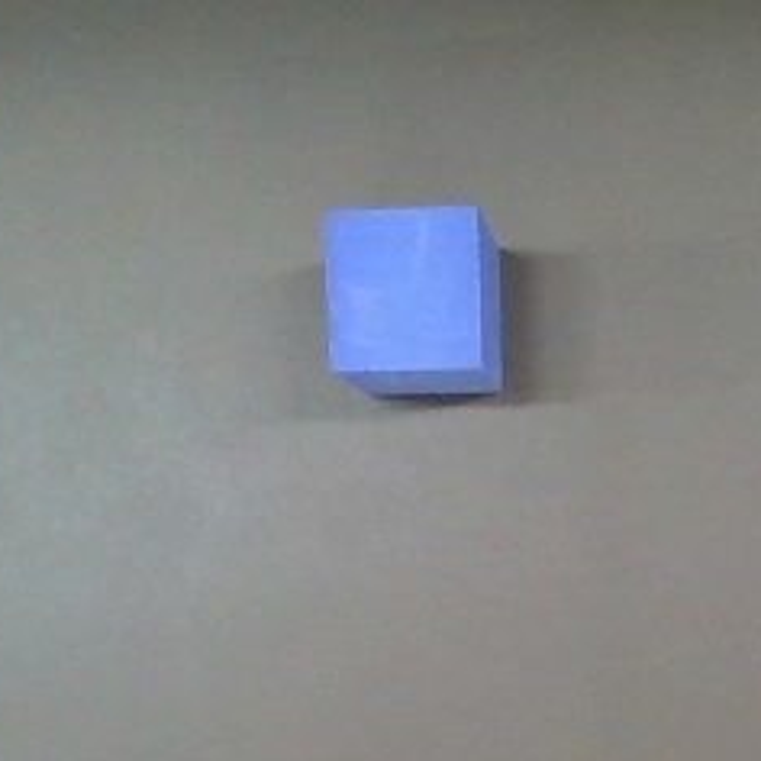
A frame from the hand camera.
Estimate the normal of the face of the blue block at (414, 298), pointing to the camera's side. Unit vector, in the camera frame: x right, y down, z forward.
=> (-0.20, -0.06, -0.98)
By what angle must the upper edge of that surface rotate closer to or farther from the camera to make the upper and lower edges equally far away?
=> turn it closer to the camera by 7 deg
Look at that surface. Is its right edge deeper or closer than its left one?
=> closer
